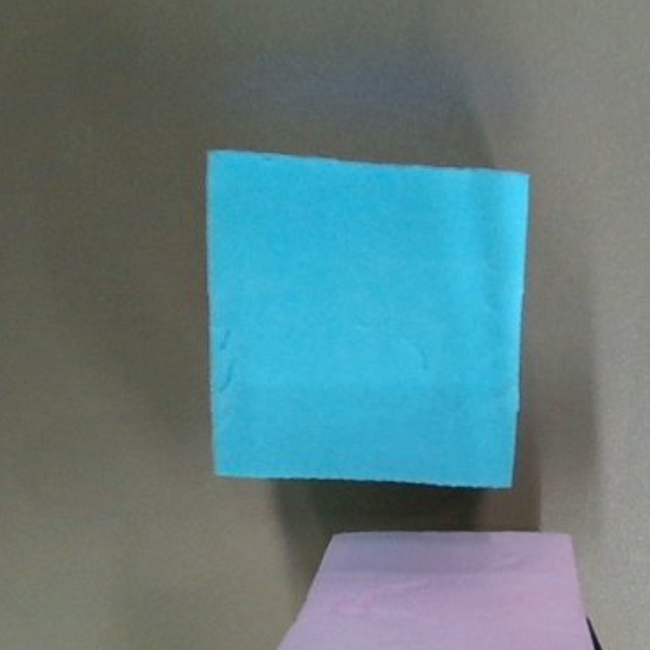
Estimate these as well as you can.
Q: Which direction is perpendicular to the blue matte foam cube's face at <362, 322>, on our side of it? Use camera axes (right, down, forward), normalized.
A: [-0.27, 0.07, -0.96]
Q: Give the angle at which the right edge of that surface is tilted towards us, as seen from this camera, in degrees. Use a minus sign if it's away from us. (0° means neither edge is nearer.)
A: 13
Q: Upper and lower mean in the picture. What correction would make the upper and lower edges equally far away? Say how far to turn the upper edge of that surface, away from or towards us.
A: turn it 4° away from us
